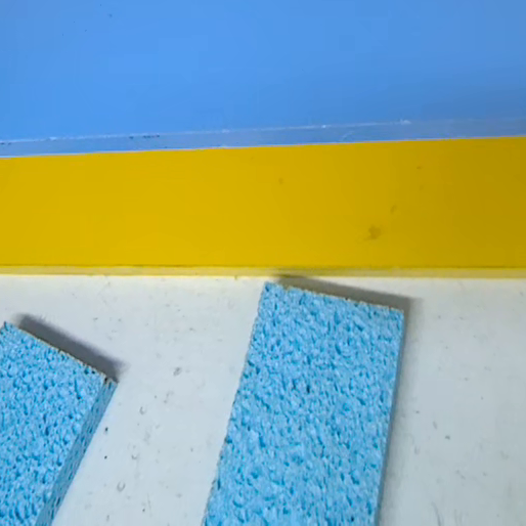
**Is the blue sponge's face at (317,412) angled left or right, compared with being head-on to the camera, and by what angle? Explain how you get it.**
Normal (right, down, forward): x=-0.30, y=-0.34, z=-0.89
Result: 14 degrees left

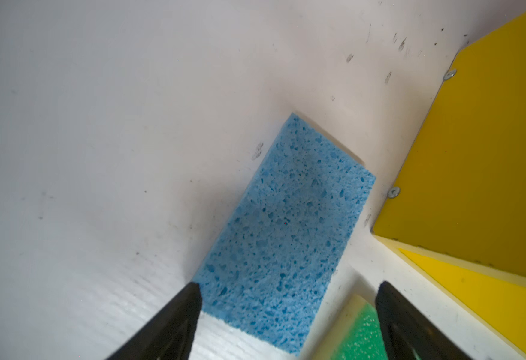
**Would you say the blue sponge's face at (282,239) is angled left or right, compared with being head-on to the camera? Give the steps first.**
Normal (right, down, forward): x=0.15, y=-0.10, z=-0.98
Result: right

